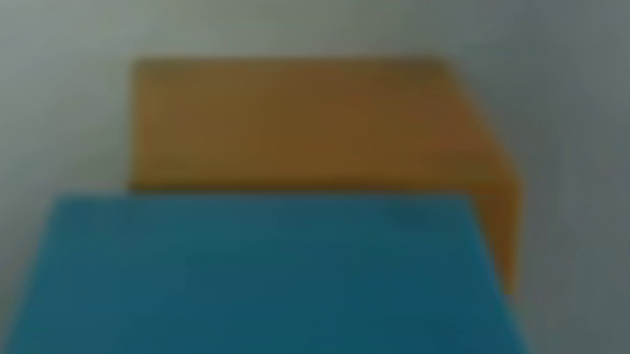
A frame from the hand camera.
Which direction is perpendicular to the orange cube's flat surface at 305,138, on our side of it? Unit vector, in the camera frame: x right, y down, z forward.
x=0.06, y=-0.90, z=-0.43

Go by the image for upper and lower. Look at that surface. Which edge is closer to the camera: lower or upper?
lower

